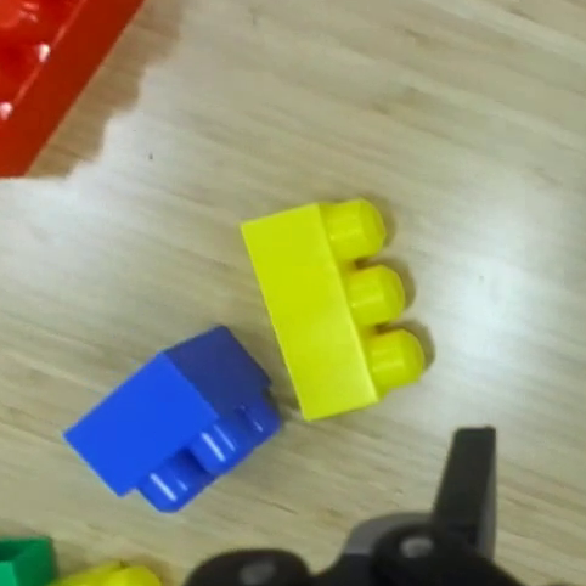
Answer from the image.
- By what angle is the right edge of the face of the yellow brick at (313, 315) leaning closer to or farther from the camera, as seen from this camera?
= closer to the camera by 19°
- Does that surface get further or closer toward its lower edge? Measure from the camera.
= further
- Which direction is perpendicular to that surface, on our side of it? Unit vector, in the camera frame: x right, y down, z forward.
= x=-0.34, y=0.17, z=-0.93
